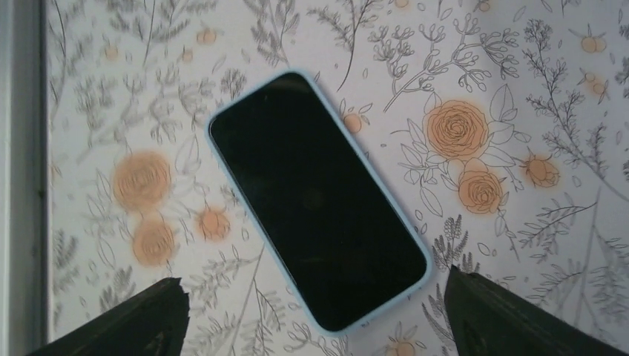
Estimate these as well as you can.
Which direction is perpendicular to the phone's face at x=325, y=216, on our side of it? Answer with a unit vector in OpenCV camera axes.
(-0.05, -0.16, -0.99)
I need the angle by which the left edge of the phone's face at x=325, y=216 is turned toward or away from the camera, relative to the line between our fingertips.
1° away from the camera
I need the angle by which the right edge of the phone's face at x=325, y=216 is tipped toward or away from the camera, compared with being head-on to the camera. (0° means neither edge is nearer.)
1° toward the camera
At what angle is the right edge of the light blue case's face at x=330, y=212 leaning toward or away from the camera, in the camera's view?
0°
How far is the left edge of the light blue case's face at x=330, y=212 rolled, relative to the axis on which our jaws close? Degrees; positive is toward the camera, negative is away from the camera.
-1
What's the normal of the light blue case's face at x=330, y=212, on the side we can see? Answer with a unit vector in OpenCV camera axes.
(-0.05, -0.15, -0.99)
